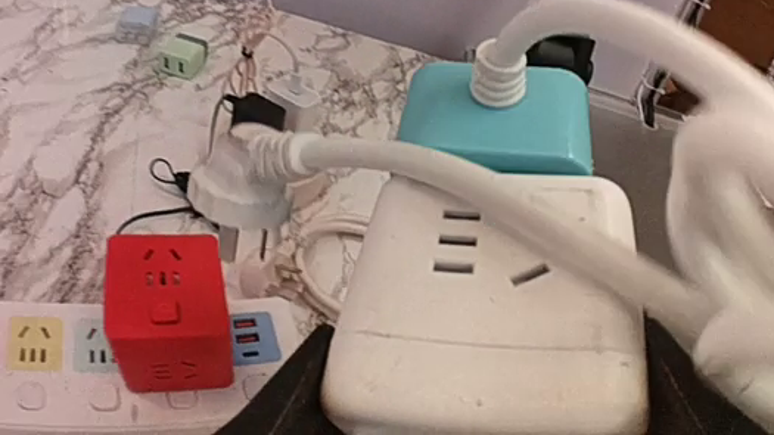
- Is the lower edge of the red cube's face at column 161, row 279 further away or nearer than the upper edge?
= Nearer
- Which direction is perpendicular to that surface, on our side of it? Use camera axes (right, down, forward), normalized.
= [0.23, -0.68, -0.70]
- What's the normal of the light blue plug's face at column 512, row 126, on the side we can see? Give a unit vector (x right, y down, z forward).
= [-0.16, -0.54, -0.83]
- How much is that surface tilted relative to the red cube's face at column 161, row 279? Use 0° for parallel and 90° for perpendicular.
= 25°
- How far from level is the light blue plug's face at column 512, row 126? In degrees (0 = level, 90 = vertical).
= 24°
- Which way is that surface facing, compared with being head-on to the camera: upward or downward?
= Up
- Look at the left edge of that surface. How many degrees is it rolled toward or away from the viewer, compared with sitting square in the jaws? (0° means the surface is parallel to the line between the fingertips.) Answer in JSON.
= {"direction": "none", "degrees": 0}
